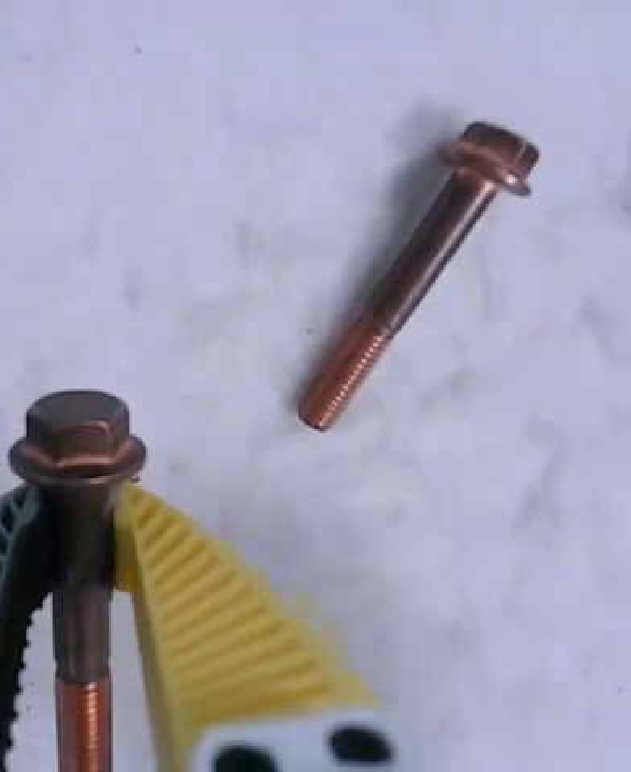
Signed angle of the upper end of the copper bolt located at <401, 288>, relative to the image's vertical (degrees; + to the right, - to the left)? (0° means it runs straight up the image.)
35
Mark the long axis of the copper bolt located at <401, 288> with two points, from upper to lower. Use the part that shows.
<508, 132> and <307, 424>
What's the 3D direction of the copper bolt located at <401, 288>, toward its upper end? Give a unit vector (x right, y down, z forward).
x=0.53, y=-0.81, z=-0.26
